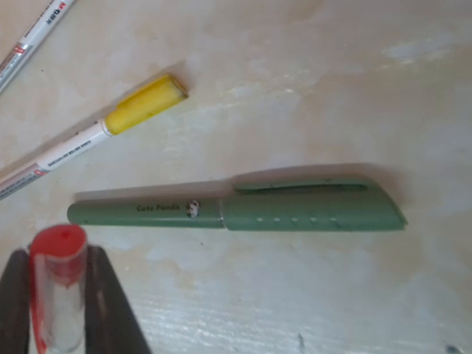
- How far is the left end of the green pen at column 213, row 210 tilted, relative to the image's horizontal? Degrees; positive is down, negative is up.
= 2
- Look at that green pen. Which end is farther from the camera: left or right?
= left
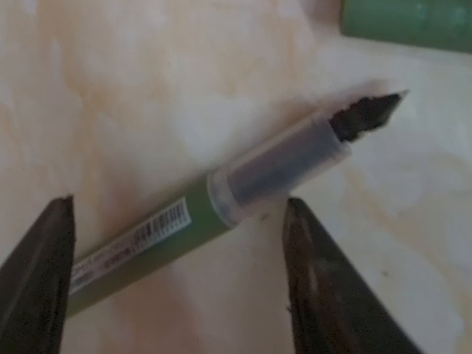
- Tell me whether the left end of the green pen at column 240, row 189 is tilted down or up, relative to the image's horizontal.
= down
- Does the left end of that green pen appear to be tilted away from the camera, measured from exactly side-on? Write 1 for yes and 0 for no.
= 1
